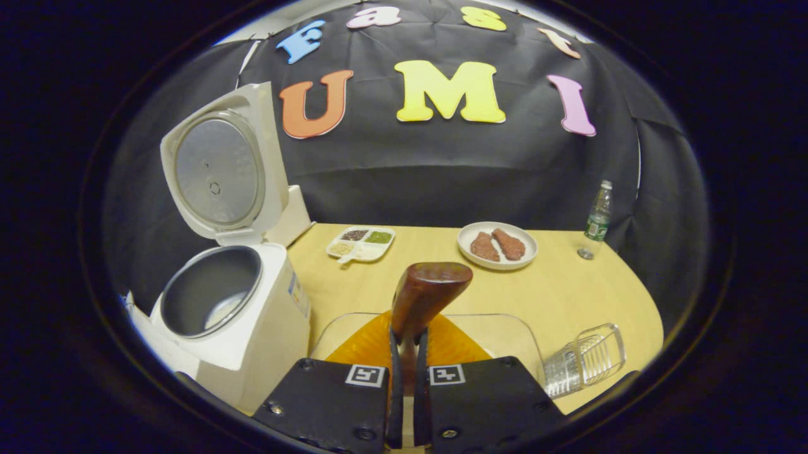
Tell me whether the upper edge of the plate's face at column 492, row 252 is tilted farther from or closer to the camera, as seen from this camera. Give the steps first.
Normal (right, down, forward): x=-0.11, y=-0.87, z=-0.49
Result: farther
